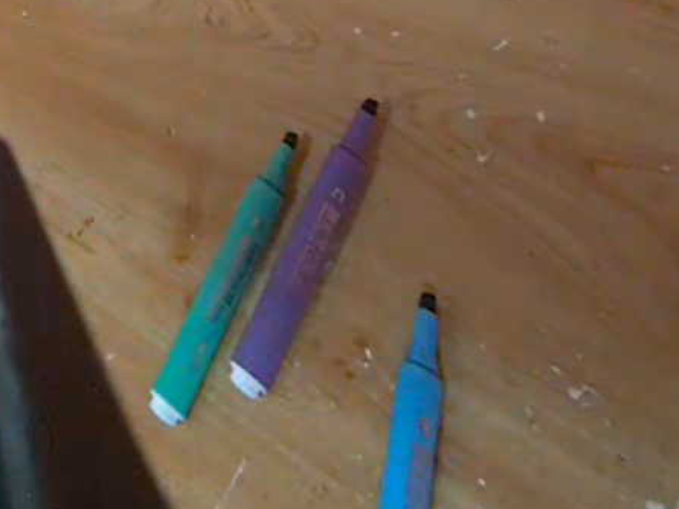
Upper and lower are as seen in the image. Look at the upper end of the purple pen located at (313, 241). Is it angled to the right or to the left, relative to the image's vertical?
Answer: Right
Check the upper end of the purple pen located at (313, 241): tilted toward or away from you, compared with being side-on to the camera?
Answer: Away
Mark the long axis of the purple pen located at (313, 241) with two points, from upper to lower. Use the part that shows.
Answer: (377, 100) and (244, 392)
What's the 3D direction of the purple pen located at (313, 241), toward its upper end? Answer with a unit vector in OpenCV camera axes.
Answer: [0.50, -0.85, 0.15]
